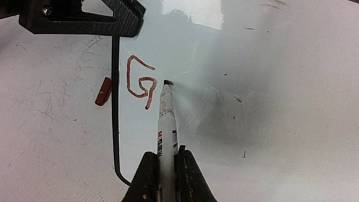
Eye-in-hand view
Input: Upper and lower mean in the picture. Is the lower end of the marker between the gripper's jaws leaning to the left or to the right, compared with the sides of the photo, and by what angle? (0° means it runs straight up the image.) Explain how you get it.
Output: Ends: lower <168, 201>; upper <166, 80>
Result: right by 1 deg
